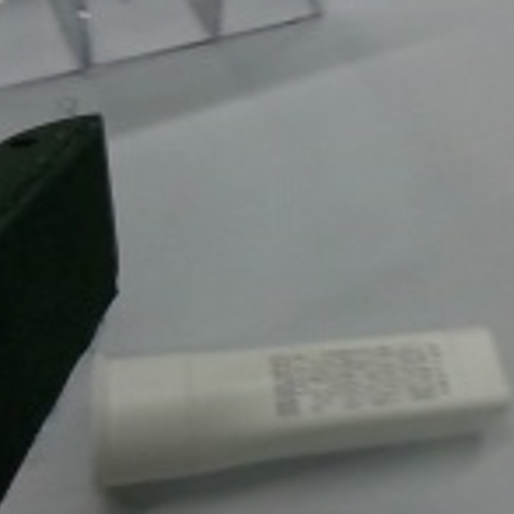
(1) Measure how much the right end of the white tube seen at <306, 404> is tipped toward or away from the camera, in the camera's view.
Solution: 14 deg away
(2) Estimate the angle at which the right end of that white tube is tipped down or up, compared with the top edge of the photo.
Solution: 7 deg up
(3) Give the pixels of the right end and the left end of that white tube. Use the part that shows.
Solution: <507, 379> and <92, 429>
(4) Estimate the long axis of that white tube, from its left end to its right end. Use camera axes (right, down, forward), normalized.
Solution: x=0.98, y=-0.04, z=0.18
